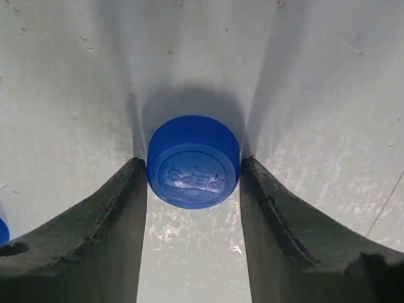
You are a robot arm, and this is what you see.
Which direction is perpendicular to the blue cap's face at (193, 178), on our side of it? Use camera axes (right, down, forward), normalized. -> [0.04, 0.54, -0.84]
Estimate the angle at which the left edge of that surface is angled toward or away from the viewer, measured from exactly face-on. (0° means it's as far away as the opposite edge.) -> Toward the viewer by 1°
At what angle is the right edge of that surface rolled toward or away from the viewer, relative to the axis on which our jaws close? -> Away from the viewer by 2°
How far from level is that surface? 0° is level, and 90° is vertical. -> 6°
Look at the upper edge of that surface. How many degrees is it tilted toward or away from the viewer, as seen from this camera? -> Toward the viewer by 36°
